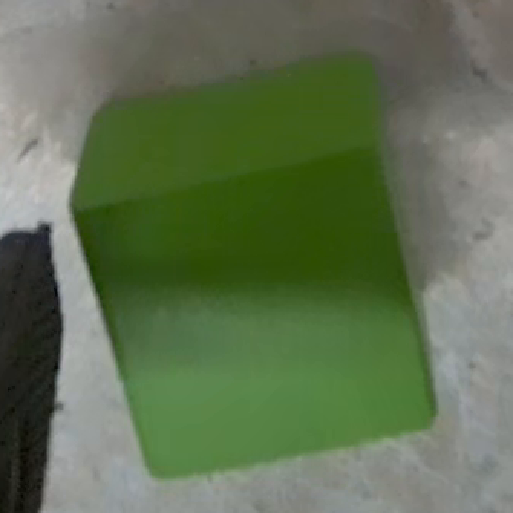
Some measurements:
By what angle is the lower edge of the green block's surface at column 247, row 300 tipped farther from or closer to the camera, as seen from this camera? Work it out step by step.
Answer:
Normal (right, down, forward): (0.02, 0.61, -0.79)
Result: Farther by 40 deg.
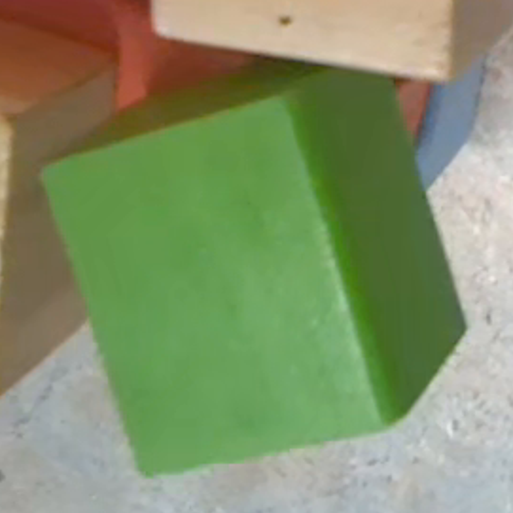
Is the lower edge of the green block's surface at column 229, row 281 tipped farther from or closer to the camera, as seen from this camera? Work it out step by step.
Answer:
Normal (right, down, forward): (-0.51, 0.46, -0.73)
Result: Farther.
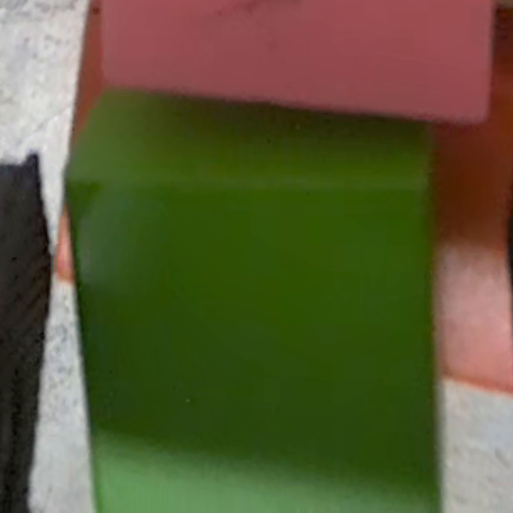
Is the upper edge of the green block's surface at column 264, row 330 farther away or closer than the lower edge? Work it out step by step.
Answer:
Normal (right, down, forward): (-0.08, 0.60, -0.80)
Result: Closer.
